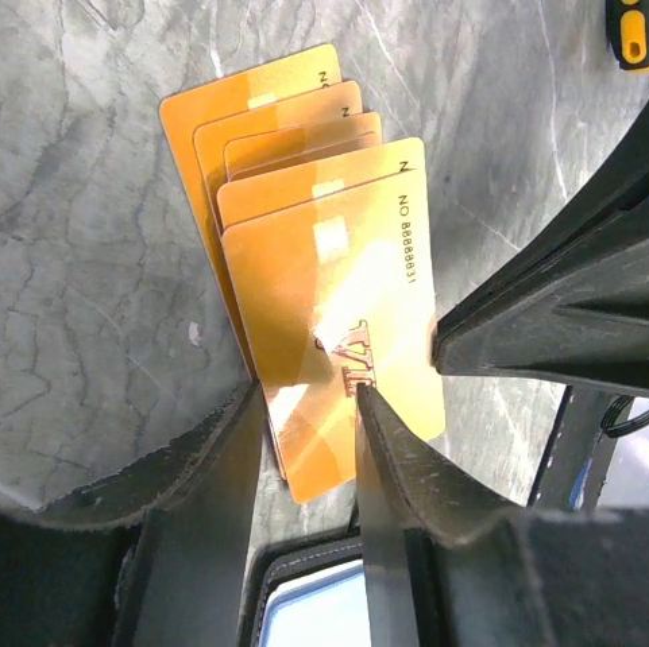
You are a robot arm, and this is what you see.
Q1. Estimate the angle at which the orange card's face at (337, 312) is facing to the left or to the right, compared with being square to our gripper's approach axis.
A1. right by 32°

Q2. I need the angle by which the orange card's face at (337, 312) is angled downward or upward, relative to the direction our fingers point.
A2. up by 28°

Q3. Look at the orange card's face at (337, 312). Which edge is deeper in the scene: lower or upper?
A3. lower

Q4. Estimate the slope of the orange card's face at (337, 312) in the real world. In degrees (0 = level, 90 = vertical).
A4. 18°

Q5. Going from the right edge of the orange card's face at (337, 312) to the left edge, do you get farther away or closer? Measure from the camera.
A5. closer

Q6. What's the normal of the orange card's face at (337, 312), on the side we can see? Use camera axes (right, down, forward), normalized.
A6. x=0.46, y=0.34, z=-0.82

